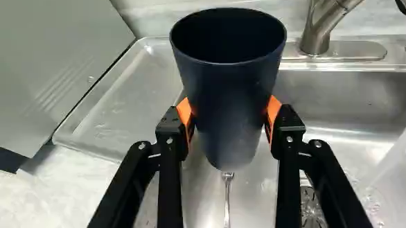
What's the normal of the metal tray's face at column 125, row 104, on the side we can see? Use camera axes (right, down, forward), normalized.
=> x=-0.30, y=-0.52, z=-0.80
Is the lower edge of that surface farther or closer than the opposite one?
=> Closer.
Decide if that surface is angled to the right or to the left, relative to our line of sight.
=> Left.
